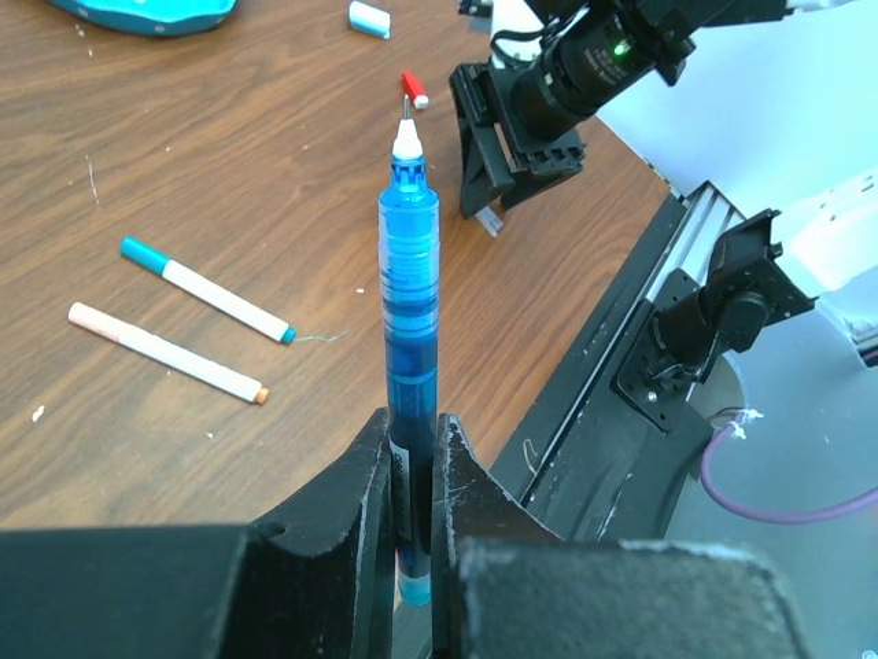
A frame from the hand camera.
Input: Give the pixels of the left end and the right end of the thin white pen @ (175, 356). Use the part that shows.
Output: (69, 309) and (266, 397)
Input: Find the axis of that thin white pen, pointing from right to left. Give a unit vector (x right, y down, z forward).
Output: [-0.87, -0.44, -0.20]
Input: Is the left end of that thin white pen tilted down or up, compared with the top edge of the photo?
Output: up
